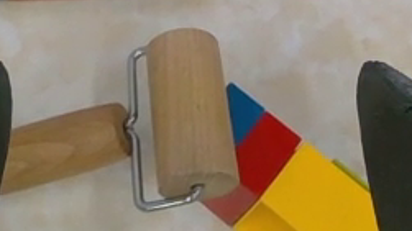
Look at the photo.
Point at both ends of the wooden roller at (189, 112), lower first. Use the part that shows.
(201, 198) and (178, 29)
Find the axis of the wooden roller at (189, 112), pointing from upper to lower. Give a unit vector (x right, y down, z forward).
[0.13, 0.90, -0.42]
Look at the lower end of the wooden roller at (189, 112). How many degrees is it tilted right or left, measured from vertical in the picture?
7 degrees right
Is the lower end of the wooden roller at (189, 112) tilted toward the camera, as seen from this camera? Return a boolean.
true
